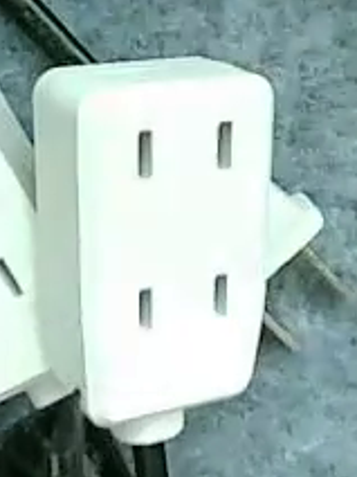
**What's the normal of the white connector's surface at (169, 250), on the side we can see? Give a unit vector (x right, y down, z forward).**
(0.28, 0.22, -0.93)

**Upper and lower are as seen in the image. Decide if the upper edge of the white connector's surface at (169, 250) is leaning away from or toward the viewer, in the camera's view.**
Toward the viewer

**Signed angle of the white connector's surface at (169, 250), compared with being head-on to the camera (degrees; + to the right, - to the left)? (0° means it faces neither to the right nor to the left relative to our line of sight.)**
16

